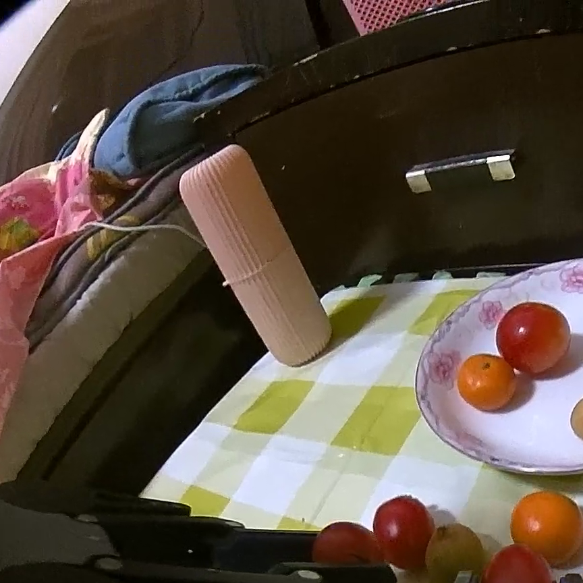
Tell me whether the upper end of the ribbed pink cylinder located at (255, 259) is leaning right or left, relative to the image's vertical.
Left.
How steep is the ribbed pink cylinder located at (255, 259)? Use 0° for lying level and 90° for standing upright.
86 degrees.
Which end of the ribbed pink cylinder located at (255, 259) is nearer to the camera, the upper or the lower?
The upper end.
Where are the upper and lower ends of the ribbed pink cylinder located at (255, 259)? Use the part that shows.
(206, 158) and (310, 359)
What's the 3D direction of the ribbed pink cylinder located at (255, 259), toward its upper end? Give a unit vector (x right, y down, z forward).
(-0.46, -0.83, -0.32)
